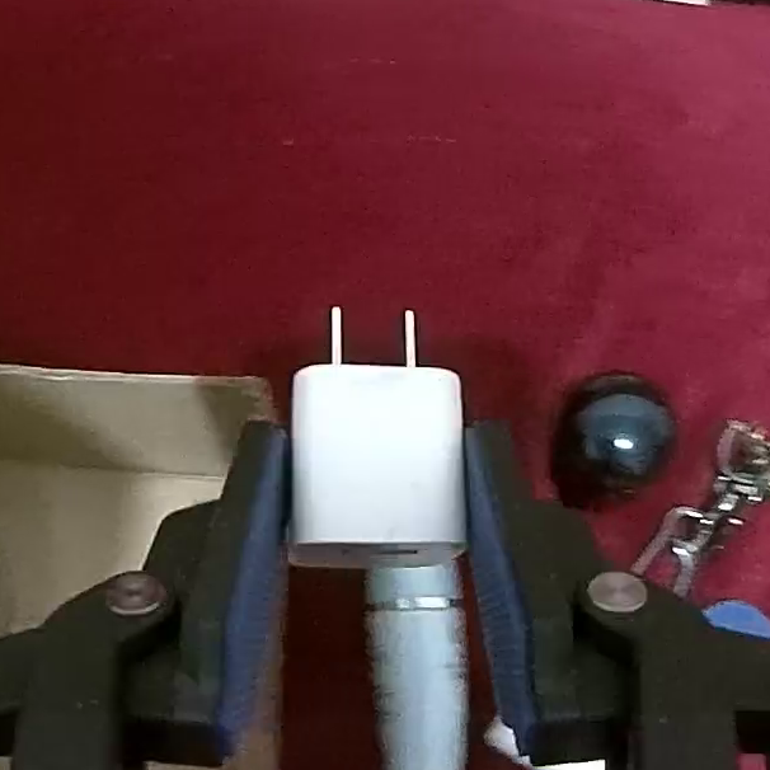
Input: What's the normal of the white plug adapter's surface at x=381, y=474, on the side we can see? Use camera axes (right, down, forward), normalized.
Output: x=0.07, y=-0.17, z=-0.98
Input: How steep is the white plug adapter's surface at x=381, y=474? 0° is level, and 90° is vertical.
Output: 14°
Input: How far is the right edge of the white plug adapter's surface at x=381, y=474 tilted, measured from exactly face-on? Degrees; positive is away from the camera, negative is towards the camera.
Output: 4
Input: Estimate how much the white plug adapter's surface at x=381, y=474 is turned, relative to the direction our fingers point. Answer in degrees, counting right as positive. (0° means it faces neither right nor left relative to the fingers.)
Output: 4
